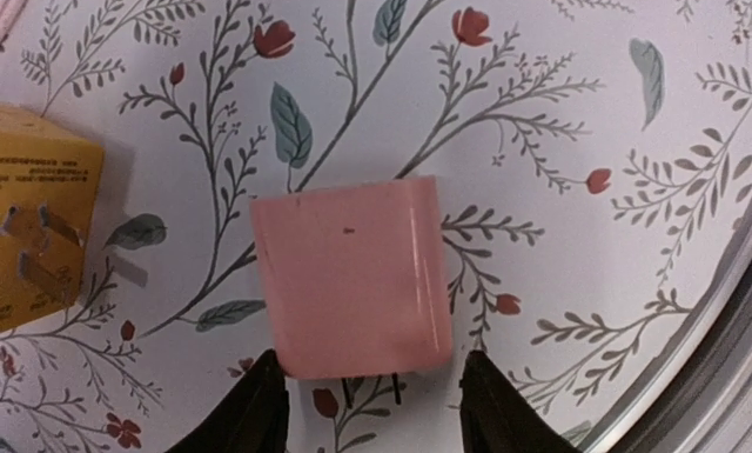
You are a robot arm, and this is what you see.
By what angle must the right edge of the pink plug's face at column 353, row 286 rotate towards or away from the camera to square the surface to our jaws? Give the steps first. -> Normal (right, down, forward): x=-0.01, y=0.12, z=-0.99
Line between the fingertips: x=1.00, y=0.00, z=0.01
Result: Turn it 1 deg away from the camera.
